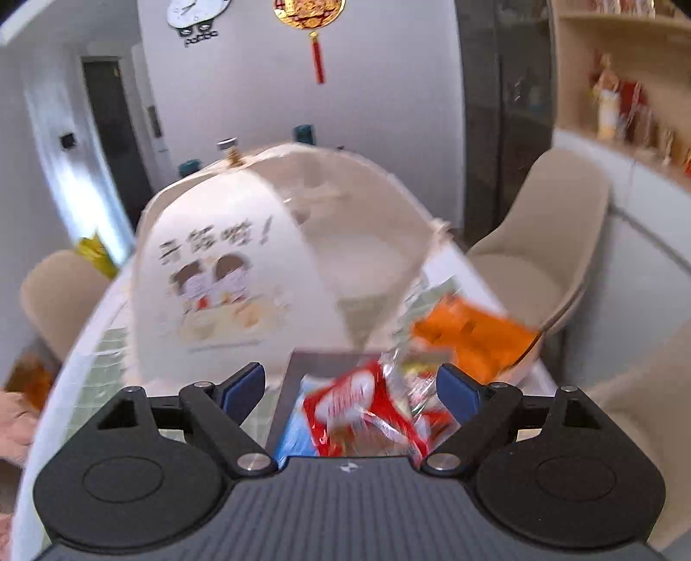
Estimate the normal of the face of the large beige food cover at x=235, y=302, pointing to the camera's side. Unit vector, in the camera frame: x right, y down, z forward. x=-0.02, y=0.02, z=-1.00
